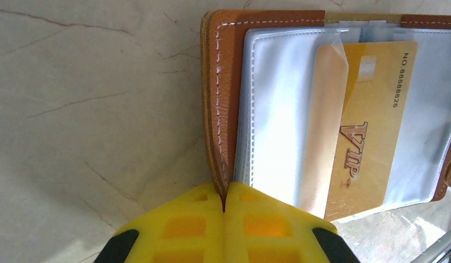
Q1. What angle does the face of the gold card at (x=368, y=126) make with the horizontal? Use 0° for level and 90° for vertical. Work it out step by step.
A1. Normal (right, down, forward): x=0.42, y=0.39, z=-0.82
Up: x=0.51, y=0.38, z=-0.77
Result: 6°

